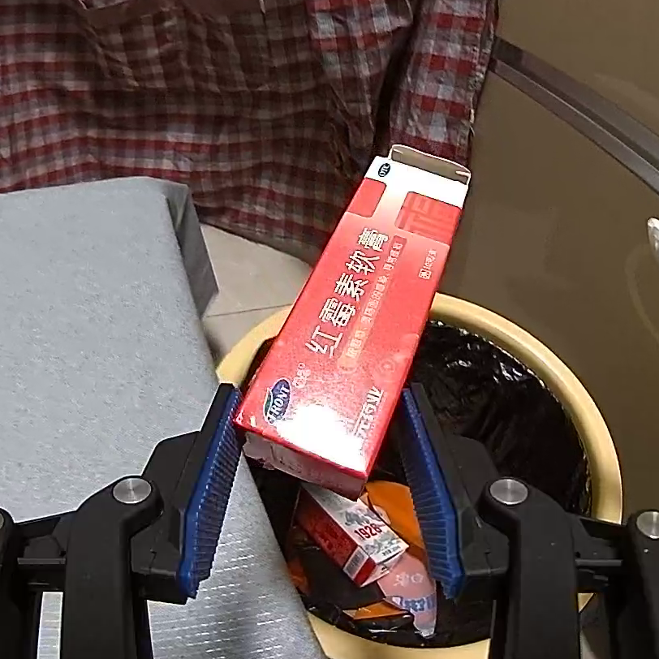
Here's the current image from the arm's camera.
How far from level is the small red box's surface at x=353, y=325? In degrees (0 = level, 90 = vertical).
12°
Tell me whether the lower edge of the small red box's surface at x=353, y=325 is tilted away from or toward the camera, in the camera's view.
toward the camera
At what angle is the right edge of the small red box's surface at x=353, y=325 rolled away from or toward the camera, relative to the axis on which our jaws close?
0°
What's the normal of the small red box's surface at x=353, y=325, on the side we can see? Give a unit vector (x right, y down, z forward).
(0.03, -0.54, -0.84)
